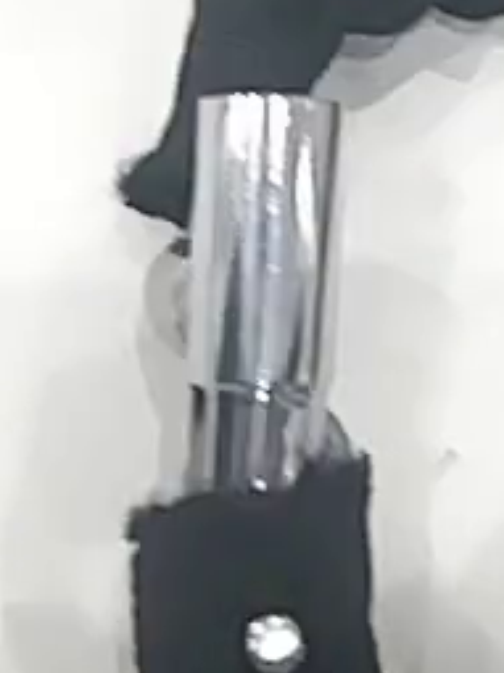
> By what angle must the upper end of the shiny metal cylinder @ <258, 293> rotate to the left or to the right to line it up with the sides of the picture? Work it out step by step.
Ends: upper <265, 92>; lower <250, 495>
Result: Turn it left by 2°
